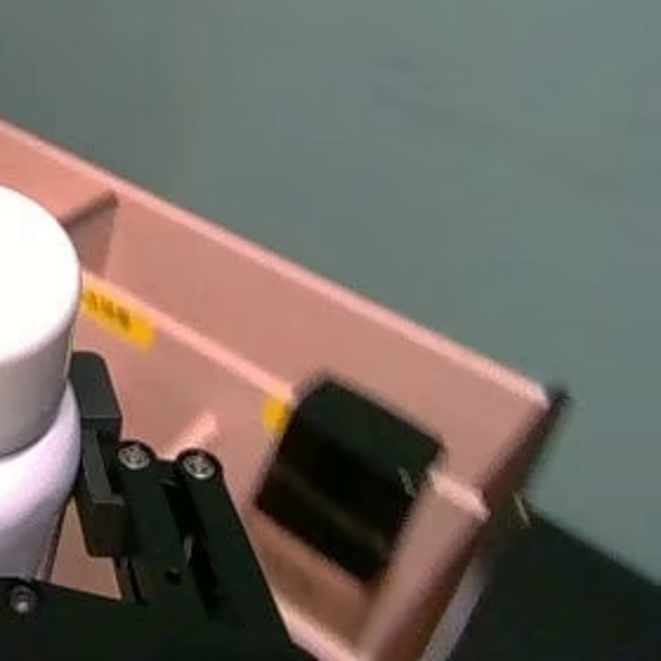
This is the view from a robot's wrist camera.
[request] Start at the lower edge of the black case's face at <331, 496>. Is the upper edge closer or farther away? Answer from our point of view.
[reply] closer
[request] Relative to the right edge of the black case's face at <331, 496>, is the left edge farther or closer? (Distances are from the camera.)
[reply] farther
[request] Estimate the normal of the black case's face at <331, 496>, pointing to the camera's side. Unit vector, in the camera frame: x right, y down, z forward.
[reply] [-0.38, 0.41, -0.83]
